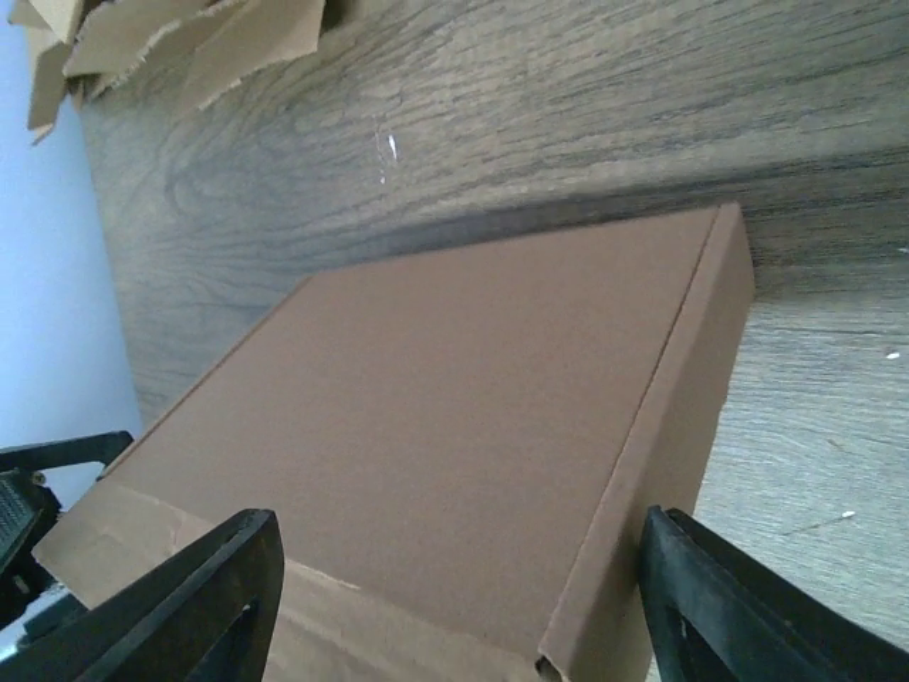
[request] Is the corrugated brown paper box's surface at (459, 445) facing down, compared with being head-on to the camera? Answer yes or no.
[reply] no
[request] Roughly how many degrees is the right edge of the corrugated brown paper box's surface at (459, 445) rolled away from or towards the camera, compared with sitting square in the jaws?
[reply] towards the camera by 25 degrees
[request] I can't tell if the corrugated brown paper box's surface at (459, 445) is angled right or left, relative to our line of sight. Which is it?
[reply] left
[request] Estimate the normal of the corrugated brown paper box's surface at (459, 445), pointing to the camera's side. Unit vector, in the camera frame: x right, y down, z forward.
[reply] (-0.43, -0.78, -0.46)
